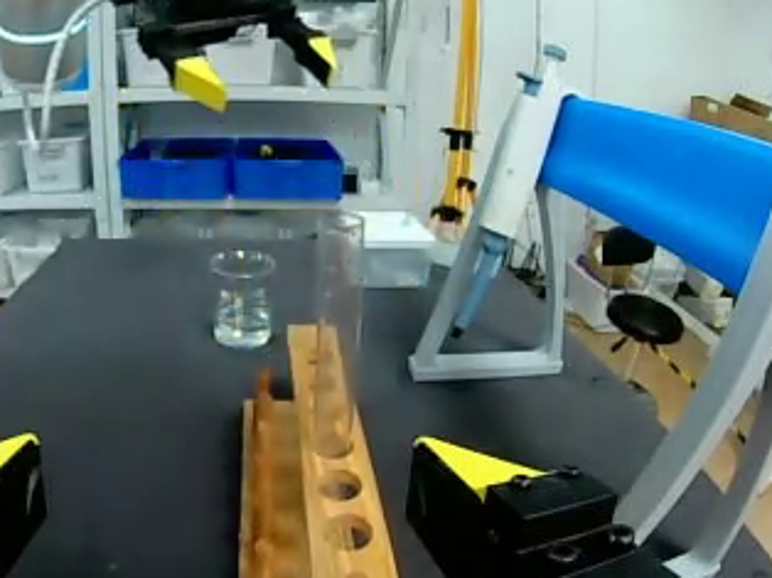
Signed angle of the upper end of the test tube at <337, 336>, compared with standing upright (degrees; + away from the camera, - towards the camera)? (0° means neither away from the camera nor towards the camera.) -2
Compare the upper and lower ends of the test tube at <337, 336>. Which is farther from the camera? The lower end
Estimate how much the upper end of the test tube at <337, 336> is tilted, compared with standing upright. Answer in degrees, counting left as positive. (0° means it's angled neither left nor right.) 3
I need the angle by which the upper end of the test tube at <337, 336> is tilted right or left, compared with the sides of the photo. Right by 2 degrees
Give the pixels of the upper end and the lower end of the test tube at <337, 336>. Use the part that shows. <339, 214> and <331, 456>
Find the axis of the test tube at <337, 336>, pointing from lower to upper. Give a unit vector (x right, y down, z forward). [0.05, -0.90, -0.43]
